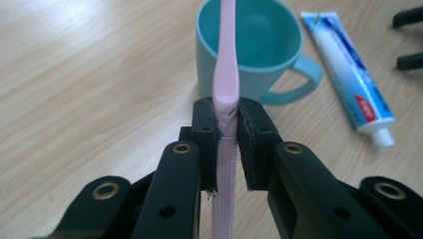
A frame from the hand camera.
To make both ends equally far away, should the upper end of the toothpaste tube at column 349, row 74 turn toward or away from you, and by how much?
turn it 28 deg toward me

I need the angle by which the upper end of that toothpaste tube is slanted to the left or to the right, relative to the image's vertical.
26 deg left

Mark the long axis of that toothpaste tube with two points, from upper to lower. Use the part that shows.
column 315, row 3 and column 384, row 147

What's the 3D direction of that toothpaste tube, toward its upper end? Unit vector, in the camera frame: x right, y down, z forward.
(-0.13, -0.90, 0.41)

